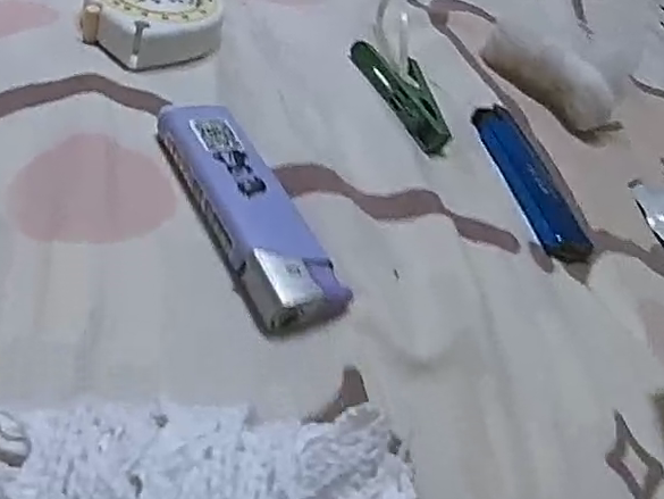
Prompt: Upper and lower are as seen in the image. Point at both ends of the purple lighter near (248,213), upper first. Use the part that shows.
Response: (182,98) and (311,331)

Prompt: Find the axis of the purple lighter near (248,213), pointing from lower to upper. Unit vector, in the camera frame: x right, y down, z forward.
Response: x=-0.45, y=-0.75, z=0.48

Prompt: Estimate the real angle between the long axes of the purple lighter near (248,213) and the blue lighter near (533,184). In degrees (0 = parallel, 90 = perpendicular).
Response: 14 degrees

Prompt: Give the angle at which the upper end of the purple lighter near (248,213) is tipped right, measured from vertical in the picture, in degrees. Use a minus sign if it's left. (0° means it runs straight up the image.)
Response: -29

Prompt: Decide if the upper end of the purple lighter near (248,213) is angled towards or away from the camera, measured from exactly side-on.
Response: away

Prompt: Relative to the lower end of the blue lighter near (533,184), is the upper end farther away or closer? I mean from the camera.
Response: farther away

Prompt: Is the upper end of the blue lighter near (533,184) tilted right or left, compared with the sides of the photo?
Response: left

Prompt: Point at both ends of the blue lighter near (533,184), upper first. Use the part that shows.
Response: (482,105) and (580,265)

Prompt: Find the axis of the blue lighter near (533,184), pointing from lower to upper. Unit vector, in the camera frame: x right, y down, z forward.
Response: x=-0.25, y=-0.74, z=0.62

